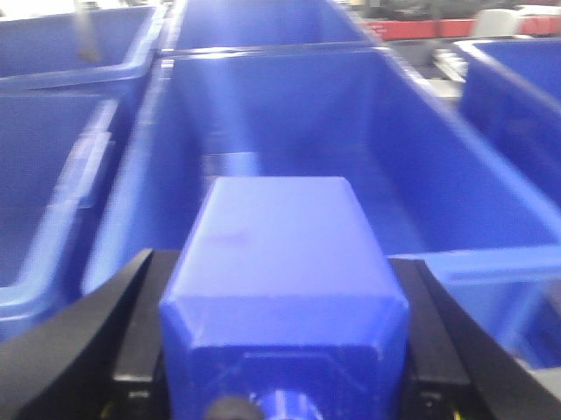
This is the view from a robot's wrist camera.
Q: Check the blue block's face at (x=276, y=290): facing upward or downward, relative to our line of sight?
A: up
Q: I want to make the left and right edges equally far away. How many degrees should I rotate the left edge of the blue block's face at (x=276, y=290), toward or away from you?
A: turn it 2° toward me
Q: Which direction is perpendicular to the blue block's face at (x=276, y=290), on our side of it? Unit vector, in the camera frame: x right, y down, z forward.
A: [-0.02, -0.91, -0.41]
